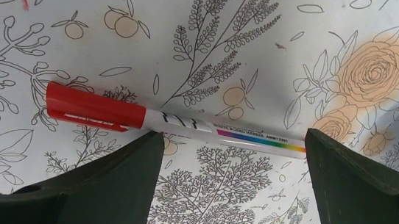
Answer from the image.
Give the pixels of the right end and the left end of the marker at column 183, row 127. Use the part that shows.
column 306, row 150 and column 43, row 100
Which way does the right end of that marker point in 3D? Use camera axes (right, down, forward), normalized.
x=0.95, y=0.20, z=0.25
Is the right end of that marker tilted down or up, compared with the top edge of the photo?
down
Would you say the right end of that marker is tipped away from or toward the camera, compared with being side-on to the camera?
away
